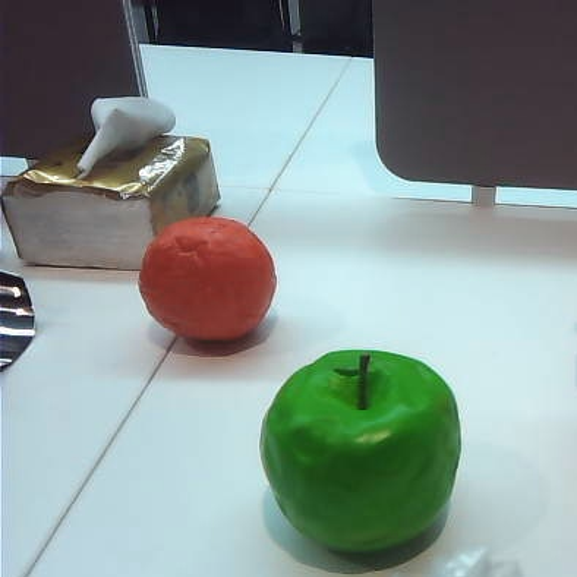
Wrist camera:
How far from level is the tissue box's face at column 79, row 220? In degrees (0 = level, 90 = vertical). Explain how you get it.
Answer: Normal (right, down, forward): [-0.23, 0.43, -0.87]
Up: [-0.07, -0.89, -0.46]
Result: 88 degrees
